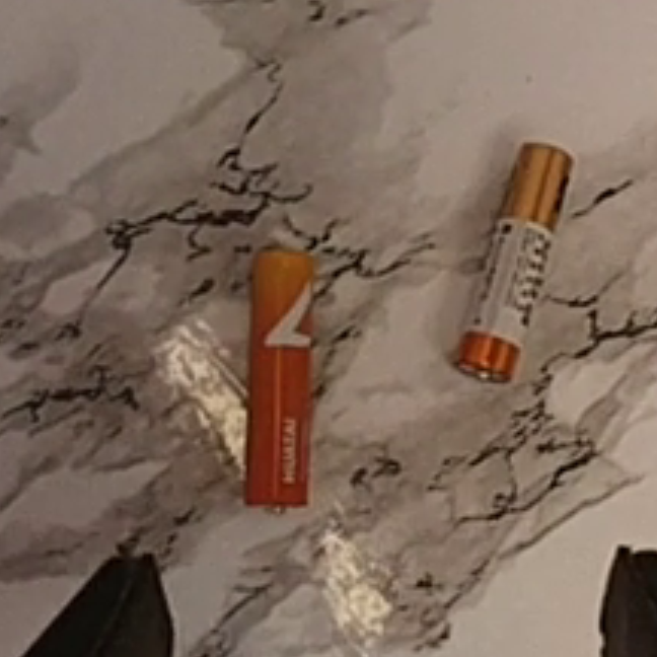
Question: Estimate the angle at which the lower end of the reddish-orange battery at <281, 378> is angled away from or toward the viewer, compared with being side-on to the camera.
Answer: 7 deg toward the viewer

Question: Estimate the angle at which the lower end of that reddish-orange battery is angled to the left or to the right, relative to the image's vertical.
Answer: 0 deg

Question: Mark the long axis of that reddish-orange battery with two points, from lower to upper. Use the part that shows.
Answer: <281, 506> and <282, 250>

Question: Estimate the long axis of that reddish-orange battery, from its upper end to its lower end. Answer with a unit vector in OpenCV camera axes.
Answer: x=0.00, y=0.98, z=-0.18

